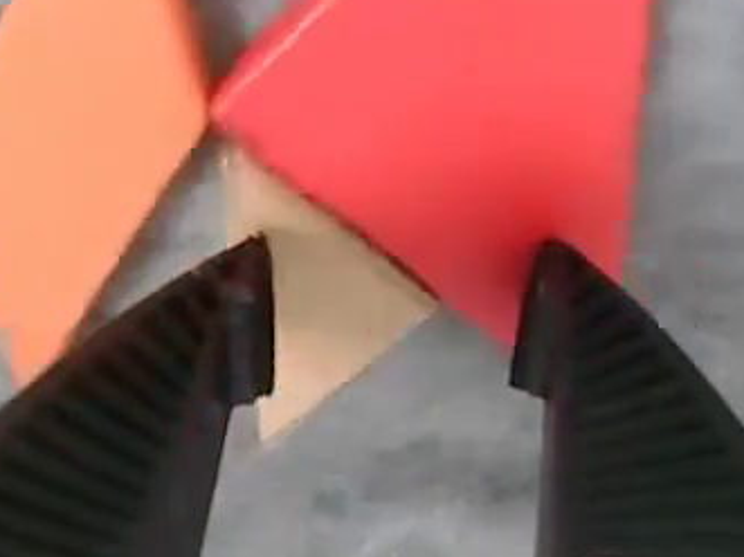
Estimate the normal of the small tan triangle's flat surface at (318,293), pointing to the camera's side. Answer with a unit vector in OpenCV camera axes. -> (-0.06, 0.56, -0.83)
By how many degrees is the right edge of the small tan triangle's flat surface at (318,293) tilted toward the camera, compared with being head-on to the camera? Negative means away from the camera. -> 7
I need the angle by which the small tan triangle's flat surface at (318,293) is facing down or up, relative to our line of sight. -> 35 degrees down
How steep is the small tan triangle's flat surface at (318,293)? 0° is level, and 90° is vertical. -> 2 degrees
